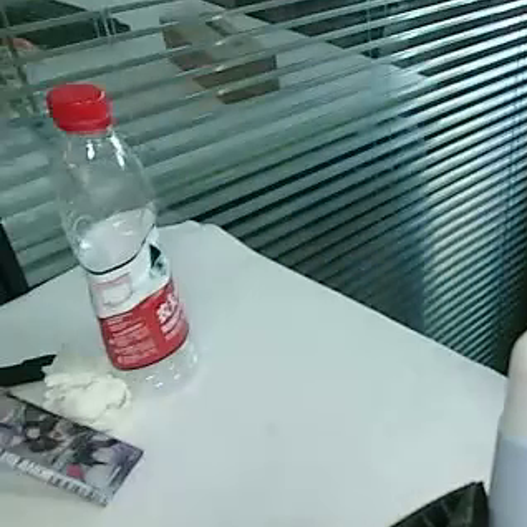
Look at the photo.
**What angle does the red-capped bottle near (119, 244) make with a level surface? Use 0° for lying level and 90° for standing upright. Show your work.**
Ends: upper (72, 85); lower (163, 388)
Axis, lower to upper (right, down, forward): (-0.15, -0.91, -0.39)
Up: (-0.12, -0.82, -0.56)
Result: 79°

